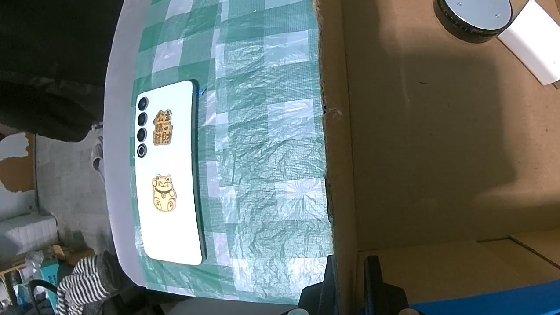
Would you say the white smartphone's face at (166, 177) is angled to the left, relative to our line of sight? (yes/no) yes
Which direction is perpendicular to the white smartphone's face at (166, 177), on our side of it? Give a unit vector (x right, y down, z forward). x=-0.28, y=0.00, z=-0.96
